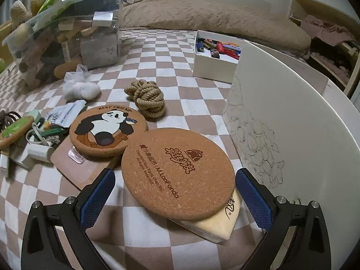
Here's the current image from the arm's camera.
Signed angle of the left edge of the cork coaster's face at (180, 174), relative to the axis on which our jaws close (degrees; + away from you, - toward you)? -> -5
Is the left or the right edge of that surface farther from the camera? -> the right edge
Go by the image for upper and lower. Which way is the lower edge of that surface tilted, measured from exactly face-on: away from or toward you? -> toward me
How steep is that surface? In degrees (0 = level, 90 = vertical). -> 5°
